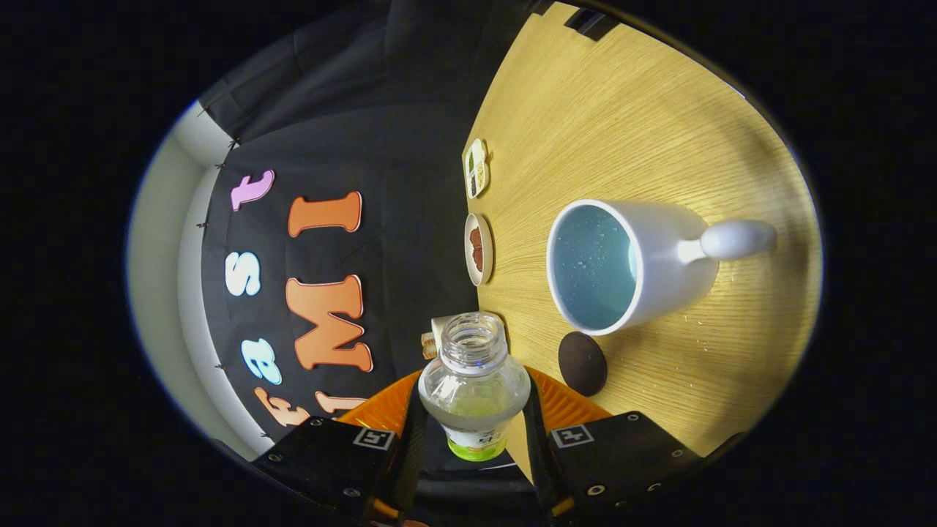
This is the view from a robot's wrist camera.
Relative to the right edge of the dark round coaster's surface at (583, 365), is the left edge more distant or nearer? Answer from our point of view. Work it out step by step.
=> Normal (right, down, forward): (-0.95, 0.06, -0.29)
Result: more distant
